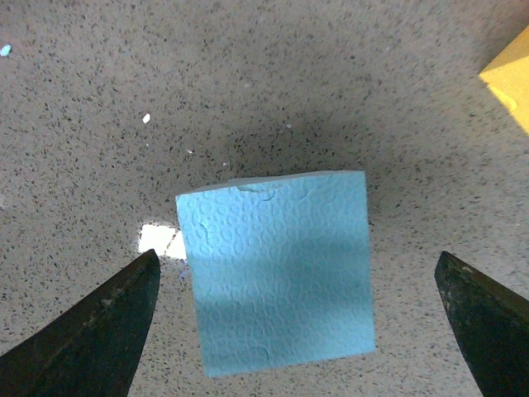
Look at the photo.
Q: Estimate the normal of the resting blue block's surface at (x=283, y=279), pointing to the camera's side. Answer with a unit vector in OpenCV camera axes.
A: [0.10, 0.05, -0.99]
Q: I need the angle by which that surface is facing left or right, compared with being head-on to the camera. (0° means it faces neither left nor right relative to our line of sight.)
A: Right by 9°
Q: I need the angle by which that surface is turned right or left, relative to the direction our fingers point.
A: Right by 6°
